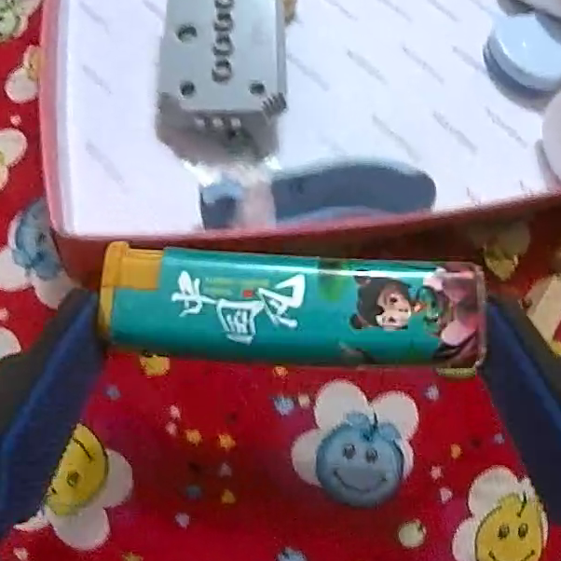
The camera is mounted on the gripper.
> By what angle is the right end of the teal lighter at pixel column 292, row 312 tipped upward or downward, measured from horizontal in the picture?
4° down
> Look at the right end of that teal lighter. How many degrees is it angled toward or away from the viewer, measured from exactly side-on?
0°
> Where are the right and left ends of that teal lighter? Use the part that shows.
column 486, row 320 and column 99, row 292
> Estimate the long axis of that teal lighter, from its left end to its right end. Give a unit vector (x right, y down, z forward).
x=1.00, y=0.08, z=-0.02
